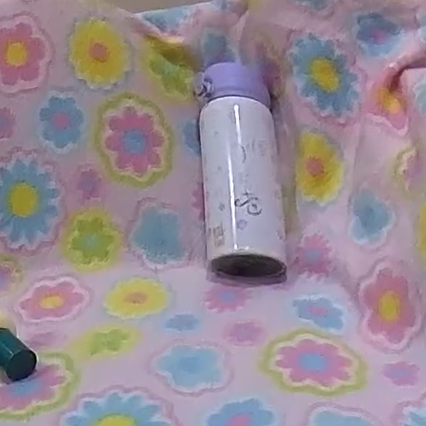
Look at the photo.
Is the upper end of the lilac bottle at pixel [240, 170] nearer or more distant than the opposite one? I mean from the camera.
More distant
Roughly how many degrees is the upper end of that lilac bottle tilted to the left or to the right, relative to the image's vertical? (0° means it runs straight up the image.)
To the left by 4 deg
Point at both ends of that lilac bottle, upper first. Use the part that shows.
[230, 63] and [245, 278]
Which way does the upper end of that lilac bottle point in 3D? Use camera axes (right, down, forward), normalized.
(0.00, -0.90, 0.43)
